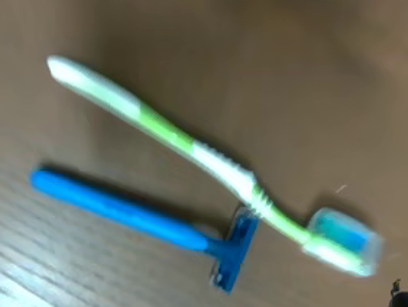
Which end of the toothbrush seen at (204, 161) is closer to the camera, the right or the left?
The left end
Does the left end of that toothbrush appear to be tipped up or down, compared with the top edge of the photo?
Up
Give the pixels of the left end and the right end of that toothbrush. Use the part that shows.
(51, 52) and (368, 280)
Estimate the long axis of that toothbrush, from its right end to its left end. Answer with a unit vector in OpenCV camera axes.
[-0.80, -0.58, -0.12]
